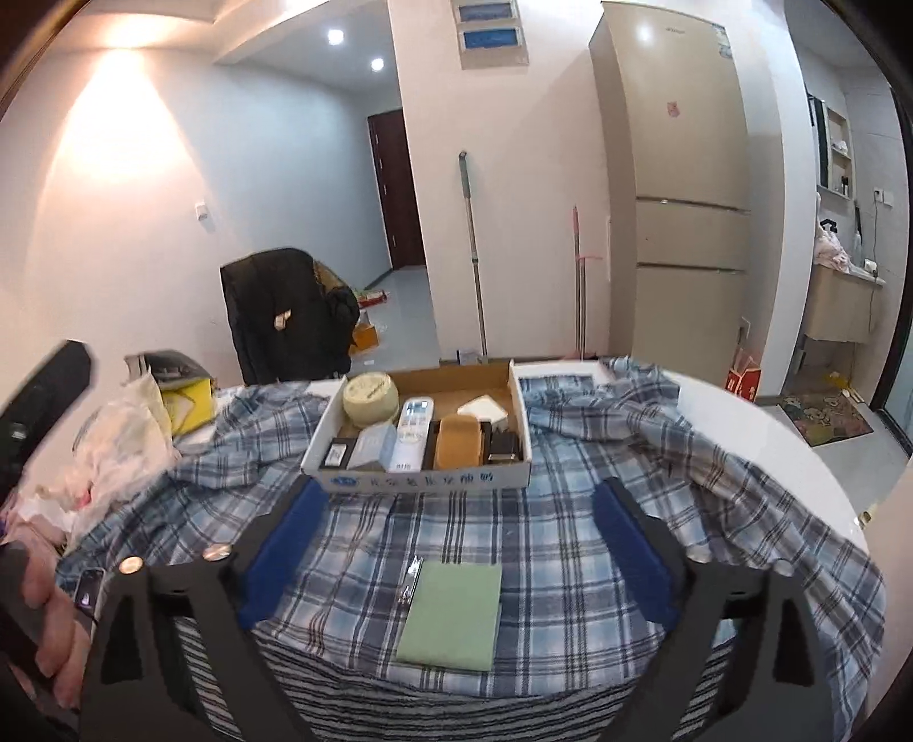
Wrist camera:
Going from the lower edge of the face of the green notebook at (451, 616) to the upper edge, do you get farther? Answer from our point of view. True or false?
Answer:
True.
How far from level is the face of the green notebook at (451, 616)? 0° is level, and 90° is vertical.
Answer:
5 degrees.
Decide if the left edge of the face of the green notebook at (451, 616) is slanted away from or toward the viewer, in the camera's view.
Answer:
Away from the viewer.
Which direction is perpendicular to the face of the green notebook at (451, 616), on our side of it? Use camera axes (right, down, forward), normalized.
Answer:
(-0.12, -0.90, -0.41)
